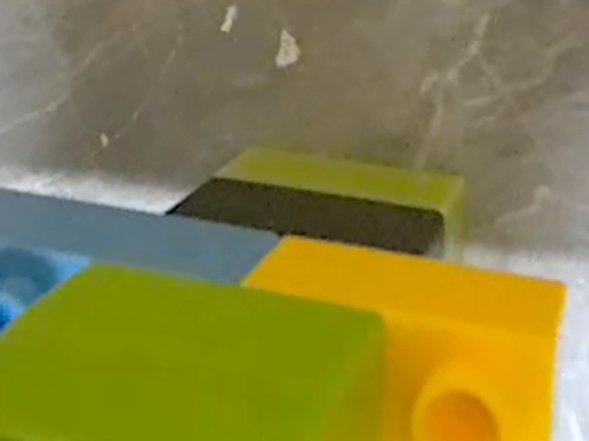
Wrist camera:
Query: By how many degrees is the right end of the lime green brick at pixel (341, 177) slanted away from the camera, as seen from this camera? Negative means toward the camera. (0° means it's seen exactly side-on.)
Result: -16
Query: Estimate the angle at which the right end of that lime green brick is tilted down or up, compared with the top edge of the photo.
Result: 9° down.
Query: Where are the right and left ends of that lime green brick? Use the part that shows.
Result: (468, 196) and (218, 158)
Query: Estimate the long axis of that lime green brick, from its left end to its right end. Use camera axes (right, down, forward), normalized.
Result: (0.94, 0.13, -0.30)
